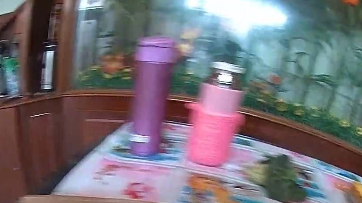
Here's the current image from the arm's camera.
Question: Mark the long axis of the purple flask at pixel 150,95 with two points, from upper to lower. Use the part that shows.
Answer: 157,36 and 146,155

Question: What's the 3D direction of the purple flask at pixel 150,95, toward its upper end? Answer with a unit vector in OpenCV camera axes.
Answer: [0.11, -0.98, -0.16]

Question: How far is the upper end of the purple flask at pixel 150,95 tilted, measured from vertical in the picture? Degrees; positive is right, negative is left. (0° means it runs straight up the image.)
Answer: 5

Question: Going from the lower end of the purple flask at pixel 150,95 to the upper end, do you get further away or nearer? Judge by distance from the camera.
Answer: Nearer

